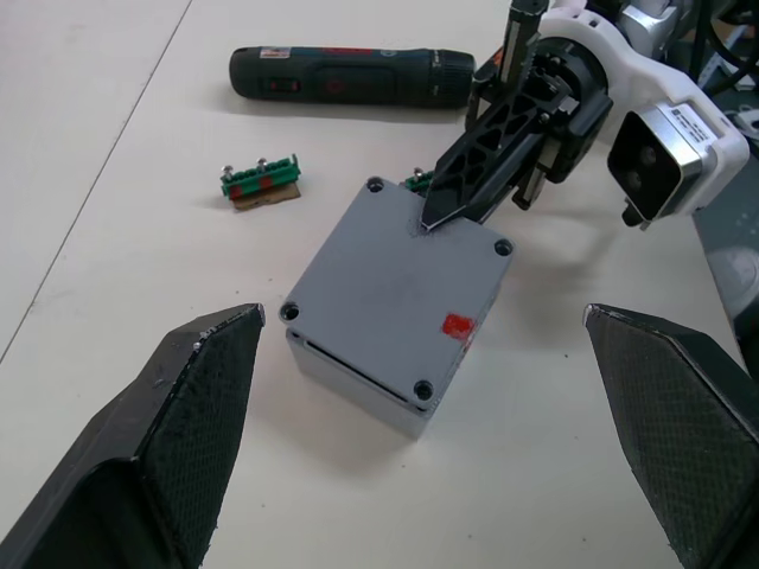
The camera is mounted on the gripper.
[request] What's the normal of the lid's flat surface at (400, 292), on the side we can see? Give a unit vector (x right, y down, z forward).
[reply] (-0.04, -0.40, -0.91)
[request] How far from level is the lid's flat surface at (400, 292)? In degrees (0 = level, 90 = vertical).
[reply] 8°.
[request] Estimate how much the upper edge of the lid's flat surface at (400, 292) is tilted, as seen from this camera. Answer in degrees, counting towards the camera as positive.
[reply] -23
